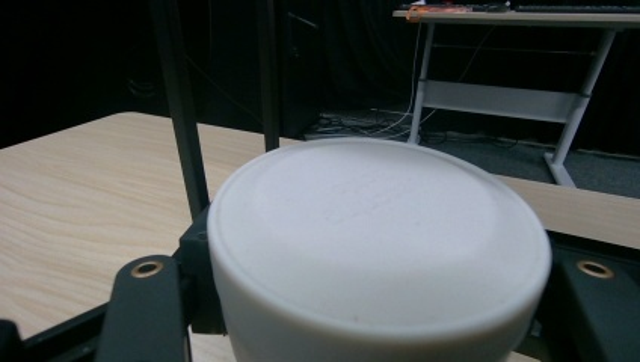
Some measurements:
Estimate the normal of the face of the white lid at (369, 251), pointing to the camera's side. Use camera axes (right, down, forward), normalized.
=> (0.02, -0.81, -0.58)
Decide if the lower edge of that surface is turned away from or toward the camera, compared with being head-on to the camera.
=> Toward the camera
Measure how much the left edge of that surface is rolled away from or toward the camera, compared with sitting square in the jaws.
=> 1 degree toward the camera
